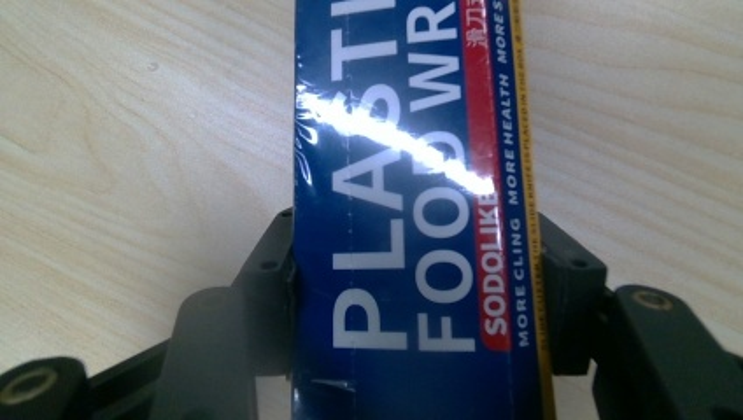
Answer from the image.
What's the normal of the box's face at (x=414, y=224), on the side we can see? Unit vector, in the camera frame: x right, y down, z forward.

x=-0.14, y=-0.16, z=-0.98

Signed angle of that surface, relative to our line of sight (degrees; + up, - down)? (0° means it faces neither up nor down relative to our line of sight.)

7

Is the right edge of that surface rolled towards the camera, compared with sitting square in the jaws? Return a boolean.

true

